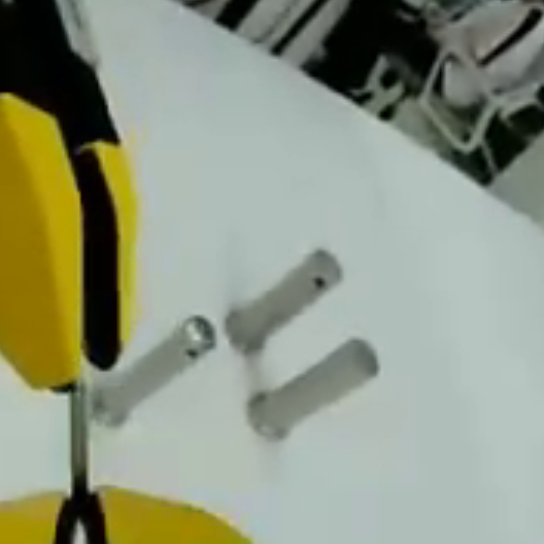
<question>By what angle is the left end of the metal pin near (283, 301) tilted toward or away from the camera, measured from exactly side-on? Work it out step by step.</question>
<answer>Ends: left (230, 342); right (335, 259)
Axis, right to left (right, down, forward): x=-0.65, y=0.54, z=0.53
Result: Away by 33°</answer>
